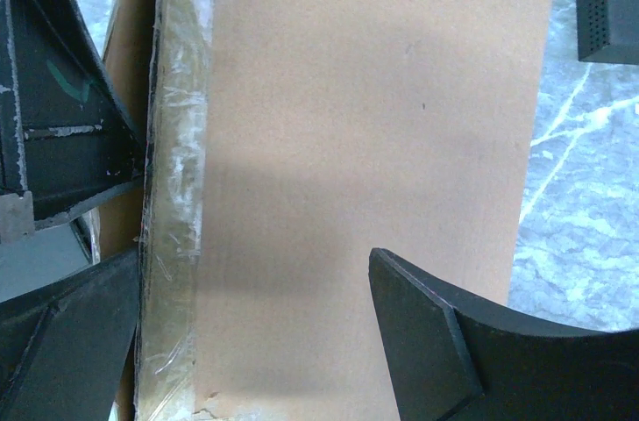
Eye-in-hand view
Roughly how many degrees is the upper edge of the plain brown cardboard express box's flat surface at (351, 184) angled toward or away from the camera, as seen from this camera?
2° toward
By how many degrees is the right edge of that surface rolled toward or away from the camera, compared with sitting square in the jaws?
17° away
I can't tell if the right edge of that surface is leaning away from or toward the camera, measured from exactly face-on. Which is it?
away
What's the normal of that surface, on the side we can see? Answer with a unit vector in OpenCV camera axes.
x=0.40, y=0.10, z=-0.91
